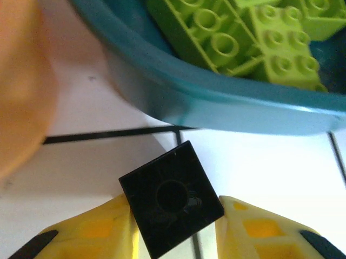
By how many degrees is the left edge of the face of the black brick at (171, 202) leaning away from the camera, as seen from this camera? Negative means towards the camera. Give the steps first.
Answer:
Normal (right, down, forward): (0.06, -0.24, -0.97)
Result: -3
